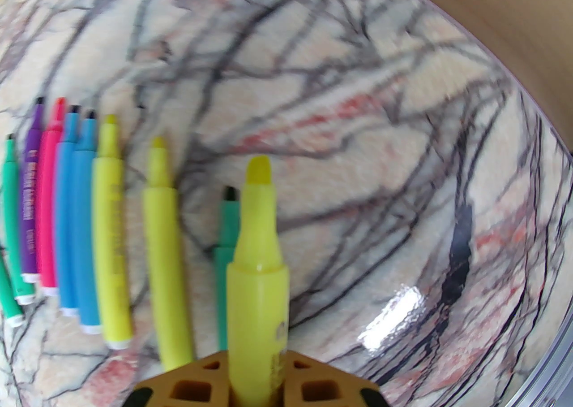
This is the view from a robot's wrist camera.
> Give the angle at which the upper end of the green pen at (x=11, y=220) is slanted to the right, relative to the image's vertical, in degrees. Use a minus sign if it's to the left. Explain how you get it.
Ends: upper (x=14, y=134); lower (x=21, y=305)
Result: -2
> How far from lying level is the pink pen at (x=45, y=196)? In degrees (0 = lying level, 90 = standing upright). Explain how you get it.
Ends: lower (x=48, y=296); upper (x=58, y=97)
Axis, upper to lower (right, down, forward): (0.07, 0.99, -0.11)
Up: (-0.05, -0.09, -0.99)
Result: 1°
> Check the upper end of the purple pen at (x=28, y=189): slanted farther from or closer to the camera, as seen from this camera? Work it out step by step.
Ends: upper (x=41, y=97); lower (x=30, y=283)
Axis, lower to upper (right, down, forward): (-0.09, -0.99, 0.12)
Result: Farther from the camera
